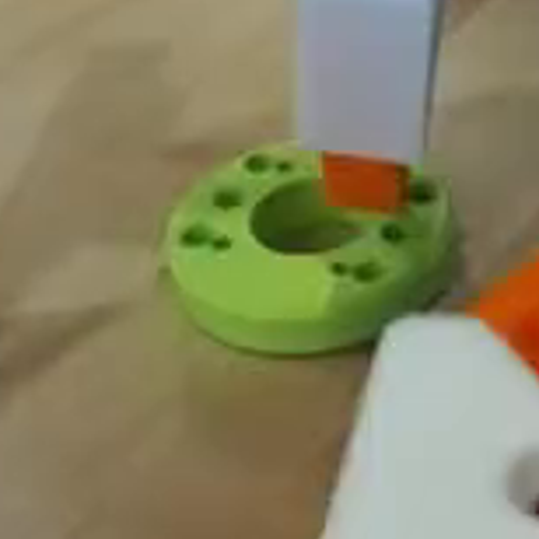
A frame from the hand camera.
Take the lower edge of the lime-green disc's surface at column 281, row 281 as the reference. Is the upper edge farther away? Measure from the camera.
yes
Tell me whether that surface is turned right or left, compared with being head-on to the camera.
left
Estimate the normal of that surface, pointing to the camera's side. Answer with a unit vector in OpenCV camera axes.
(-0.18, -0.72, -0.67)
